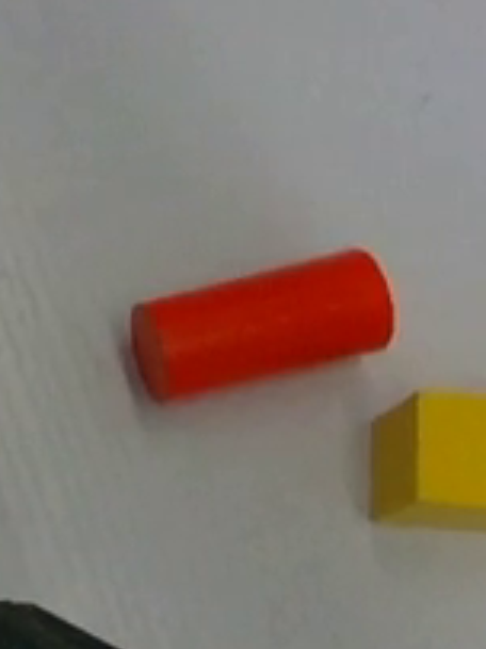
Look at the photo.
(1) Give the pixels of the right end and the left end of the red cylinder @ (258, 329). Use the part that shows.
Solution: (392, 296) and (135, 361)
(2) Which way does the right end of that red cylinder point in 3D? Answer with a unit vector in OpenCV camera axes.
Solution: [0.93, -0.24, 0.29]
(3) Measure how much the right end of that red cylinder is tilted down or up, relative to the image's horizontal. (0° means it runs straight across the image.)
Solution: up by 14°
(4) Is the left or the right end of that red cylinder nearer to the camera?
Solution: the left end
